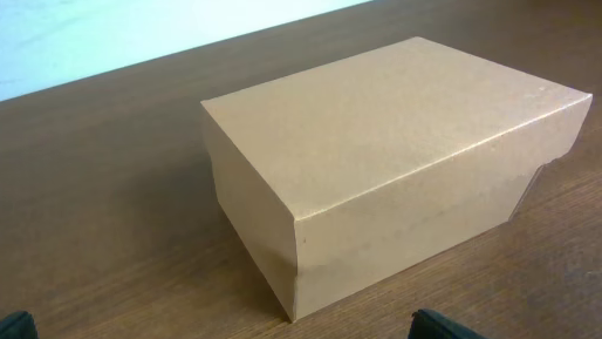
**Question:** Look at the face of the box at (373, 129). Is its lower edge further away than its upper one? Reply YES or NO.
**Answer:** NO

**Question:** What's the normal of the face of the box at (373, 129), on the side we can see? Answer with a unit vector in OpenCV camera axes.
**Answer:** x=0.00, y=-0.76, z=-0.65

